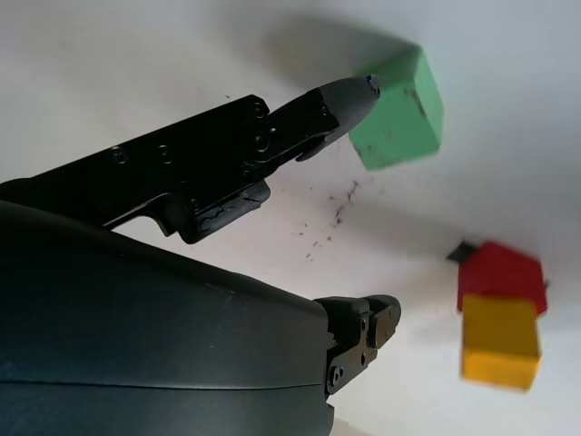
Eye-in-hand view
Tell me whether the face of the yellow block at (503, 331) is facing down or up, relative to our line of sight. up
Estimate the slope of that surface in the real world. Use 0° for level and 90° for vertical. 90 degrees
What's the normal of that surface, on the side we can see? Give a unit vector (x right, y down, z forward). [-0.26, -0.75, -0.61]
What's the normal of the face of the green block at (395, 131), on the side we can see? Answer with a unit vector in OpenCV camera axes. [-0.36, 0.66, -0.66]
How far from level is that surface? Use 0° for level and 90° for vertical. 0 degrees
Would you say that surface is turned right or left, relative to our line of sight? left
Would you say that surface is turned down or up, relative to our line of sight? down
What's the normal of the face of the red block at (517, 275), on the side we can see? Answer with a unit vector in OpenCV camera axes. [0.18, -0.66, -0.73]
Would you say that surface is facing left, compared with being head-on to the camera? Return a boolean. false
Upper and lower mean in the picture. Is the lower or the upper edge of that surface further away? upper
